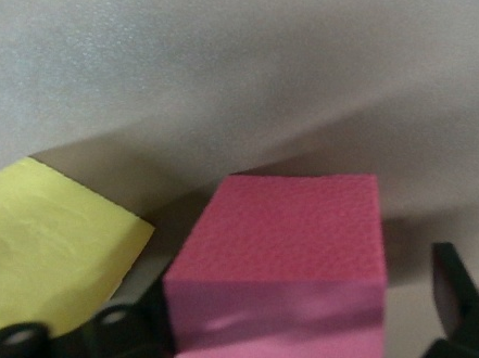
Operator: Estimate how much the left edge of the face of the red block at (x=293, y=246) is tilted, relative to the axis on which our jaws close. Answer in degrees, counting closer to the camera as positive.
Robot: 0
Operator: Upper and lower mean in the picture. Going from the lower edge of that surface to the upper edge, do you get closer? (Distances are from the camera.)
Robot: No.
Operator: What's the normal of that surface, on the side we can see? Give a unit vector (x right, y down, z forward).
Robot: x=-0.11, y=-0.88, z=-0.46
